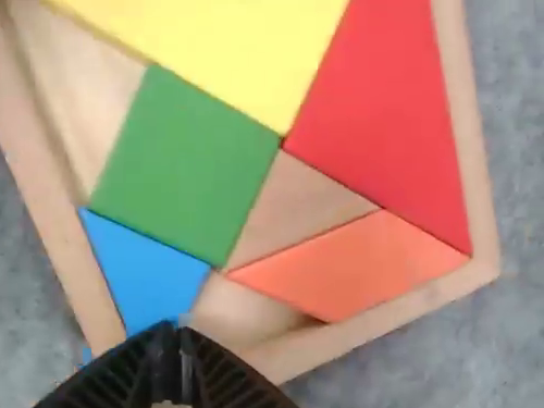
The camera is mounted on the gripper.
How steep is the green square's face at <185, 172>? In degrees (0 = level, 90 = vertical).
2 deg
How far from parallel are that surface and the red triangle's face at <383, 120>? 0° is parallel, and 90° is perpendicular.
1 deg
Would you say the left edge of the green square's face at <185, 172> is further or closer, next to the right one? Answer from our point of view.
closer
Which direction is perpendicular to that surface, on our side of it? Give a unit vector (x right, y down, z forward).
(0.39, 0.05, -0.92)
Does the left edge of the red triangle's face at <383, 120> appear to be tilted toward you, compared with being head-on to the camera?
yes
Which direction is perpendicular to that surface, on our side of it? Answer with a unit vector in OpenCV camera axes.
(0.41, 0.05, -0.91)
